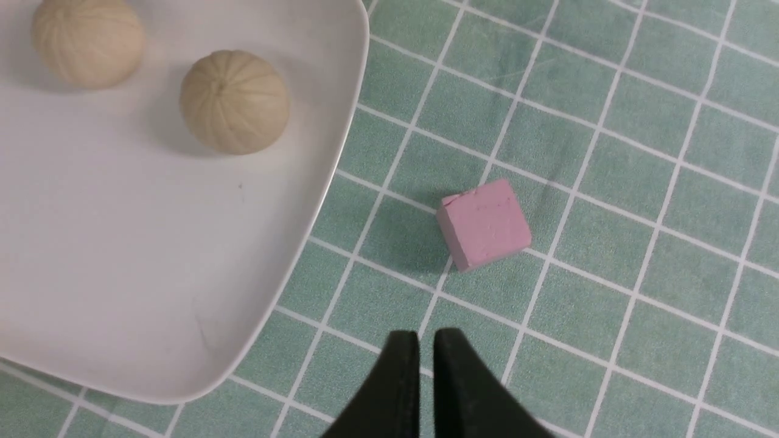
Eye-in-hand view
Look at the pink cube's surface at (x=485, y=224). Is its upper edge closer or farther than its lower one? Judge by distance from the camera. Farther
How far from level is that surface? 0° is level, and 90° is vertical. 0°
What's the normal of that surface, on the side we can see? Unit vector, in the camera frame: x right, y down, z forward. [0.00, -0.21, -0.98]
